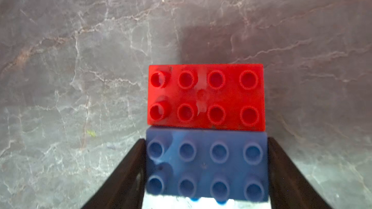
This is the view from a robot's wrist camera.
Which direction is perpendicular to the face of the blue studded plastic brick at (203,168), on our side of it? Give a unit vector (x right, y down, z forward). [-0.22, 0.18, -0.96]
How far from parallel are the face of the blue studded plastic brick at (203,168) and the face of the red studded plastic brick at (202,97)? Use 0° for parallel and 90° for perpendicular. 5 deg
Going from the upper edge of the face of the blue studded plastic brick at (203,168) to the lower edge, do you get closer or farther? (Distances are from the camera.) Farther
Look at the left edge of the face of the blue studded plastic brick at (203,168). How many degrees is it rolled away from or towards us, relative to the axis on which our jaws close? Away by 6 deg
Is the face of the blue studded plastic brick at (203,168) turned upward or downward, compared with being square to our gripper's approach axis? Up
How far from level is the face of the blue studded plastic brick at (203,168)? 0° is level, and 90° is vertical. 4 deg
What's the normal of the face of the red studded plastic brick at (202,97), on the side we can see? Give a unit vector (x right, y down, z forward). [-0.30, 0.14, -0.94]
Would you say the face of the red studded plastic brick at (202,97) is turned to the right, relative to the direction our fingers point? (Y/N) N
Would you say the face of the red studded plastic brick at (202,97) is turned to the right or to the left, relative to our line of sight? Left
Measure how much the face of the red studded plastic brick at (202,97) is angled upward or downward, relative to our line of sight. Down by 6 deg
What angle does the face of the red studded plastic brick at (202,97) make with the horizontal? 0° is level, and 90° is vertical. 2 deg
